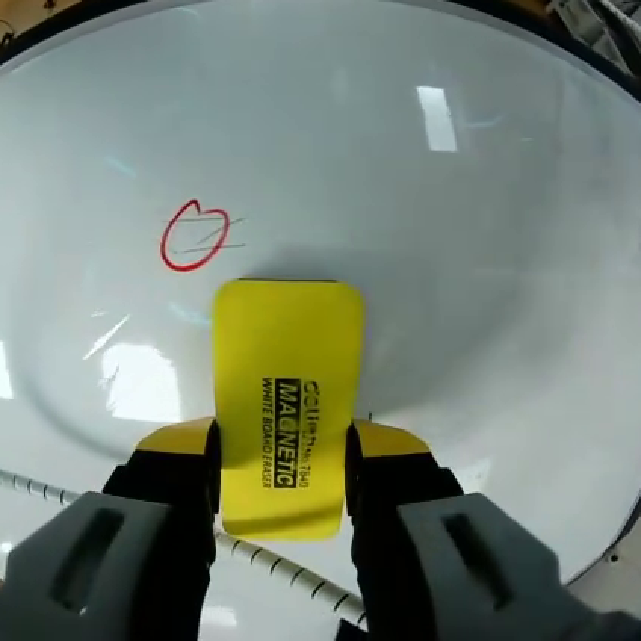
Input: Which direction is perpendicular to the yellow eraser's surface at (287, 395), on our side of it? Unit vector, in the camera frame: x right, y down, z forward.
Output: [0.10, 0.05, -0.99]
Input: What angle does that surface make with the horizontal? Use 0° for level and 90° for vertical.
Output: 4 degrees
